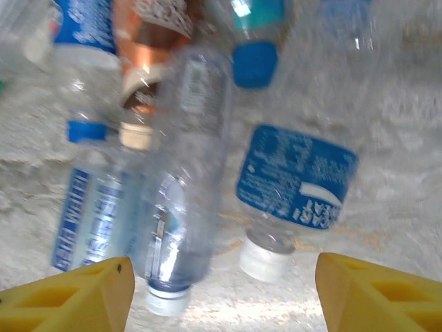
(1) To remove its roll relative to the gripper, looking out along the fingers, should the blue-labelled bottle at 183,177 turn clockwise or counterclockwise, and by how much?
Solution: Turn it counterclockwise by 10°
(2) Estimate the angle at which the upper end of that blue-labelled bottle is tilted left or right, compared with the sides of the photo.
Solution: Right by 7°
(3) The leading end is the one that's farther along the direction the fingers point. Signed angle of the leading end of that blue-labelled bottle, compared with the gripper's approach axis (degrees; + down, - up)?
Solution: -69
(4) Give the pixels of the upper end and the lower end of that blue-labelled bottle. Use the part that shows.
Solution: 201,46 and 166,315
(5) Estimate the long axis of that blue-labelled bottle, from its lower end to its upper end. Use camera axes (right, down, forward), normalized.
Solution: [0.14, -0.99, -0.07]
